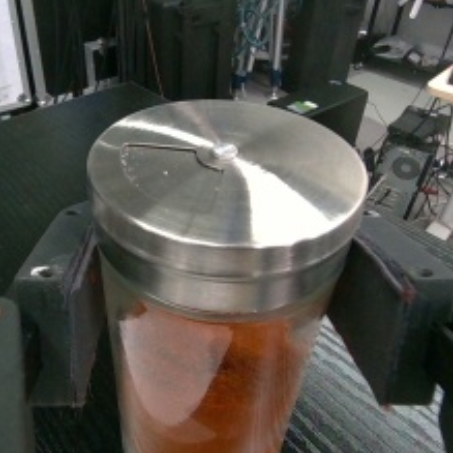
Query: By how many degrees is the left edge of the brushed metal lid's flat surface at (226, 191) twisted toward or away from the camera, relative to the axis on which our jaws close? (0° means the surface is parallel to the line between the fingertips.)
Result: 1° toward the camera
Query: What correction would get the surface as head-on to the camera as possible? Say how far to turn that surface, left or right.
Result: Turn it 9° left
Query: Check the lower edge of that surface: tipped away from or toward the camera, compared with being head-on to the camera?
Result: Toward the camera
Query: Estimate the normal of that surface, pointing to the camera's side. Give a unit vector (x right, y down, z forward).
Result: x=0.10, y=-0.75, z=-0.66
